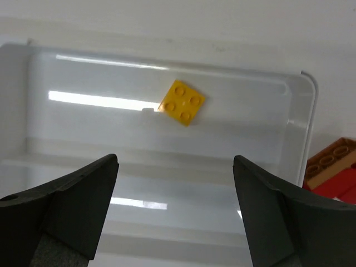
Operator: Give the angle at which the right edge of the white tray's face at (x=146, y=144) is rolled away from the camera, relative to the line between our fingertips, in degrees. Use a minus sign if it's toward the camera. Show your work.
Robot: Normal (right, down, forward): (-0.01, 0.16, -0.99)
Line between the fingertips: (1.00, 0.00, -0.03)
Result: 1
